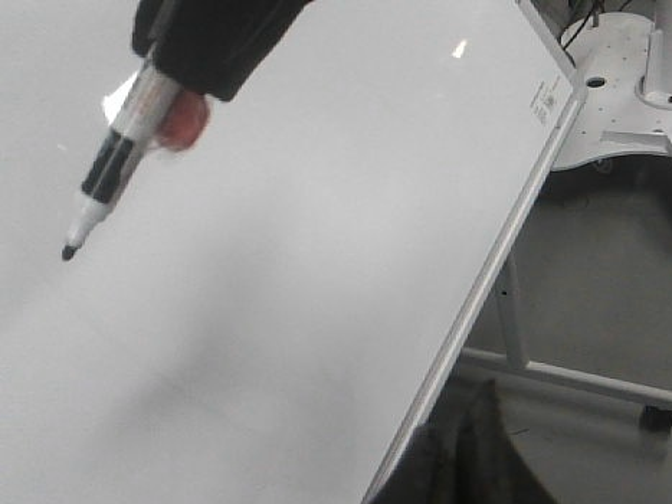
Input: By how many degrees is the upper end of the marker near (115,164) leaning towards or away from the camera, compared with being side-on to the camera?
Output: 19° towards the camera
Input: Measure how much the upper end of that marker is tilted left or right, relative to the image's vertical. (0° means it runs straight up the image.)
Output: 28° right
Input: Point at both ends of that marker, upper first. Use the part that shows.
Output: (165,69) and (64,260)
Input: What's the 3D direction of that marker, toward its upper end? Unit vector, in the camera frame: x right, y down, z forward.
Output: (0.52, -0.81, -0.27)
